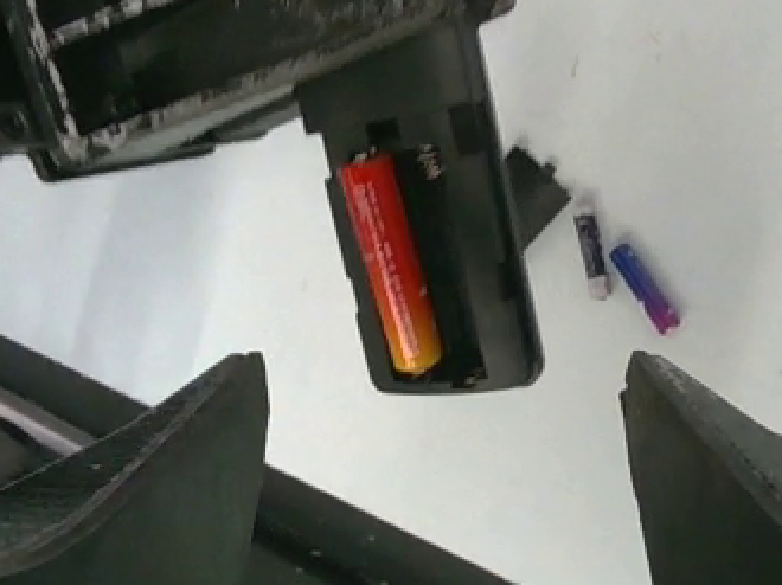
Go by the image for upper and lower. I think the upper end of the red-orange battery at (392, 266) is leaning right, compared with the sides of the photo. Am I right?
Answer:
Nope.
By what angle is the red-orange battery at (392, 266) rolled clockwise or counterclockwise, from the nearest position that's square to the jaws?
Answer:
Counterclockwise by 17°.
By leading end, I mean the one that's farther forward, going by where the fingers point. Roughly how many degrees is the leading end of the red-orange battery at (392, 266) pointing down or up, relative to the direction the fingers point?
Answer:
Up by 50°.
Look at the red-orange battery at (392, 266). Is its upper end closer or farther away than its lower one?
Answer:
Closer.
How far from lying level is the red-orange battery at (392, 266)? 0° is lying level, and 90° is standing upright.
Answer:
21°.
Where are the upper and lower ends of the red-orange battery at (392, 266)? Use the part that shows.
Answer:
(364, 157) and (421, 374)
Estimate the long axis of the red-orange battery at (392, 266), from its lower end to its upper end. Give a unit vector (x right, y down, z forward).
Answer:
x=-0.25, y=-0.95, z=-0.19
